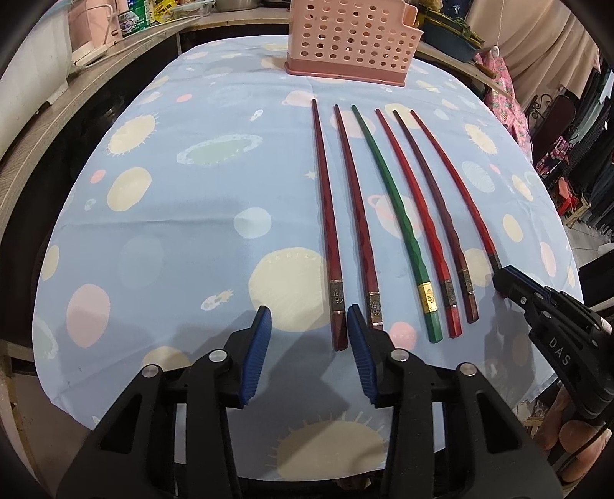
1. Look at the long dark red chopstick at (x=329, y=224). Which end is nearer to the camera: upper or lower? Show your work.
Ends: lower (x=341, y=350); upper (x=313, y=99)
Axis, upper to lower (right, down, forward): (0.05, 0.91, -0.42)
Result: the lower end
